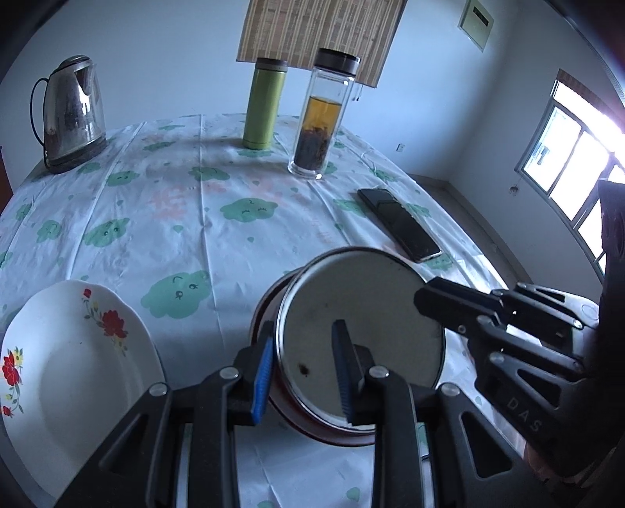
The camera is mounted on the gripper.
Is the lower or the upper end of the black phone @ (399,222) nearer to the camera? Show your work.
Ends: upper (364,184); lower (431,262)
Axis, lower to upper (right, down, forward): [-0.44, -0.74, 0.51]
Result: the lower end
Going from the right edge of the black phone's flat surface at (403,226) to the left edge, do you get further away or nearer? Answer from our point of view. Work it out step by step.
Normal (right, down, forward): [0.25, -0.65, -0.72]
Result: nearer
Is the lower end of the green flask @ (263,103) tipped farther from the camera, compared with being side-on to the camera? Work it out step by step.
Ends: lower (255,150); upper (272,58)
Axis, upper to lower (right, down, forward): [-0.25, 0.69, 0.68]
Result: yes
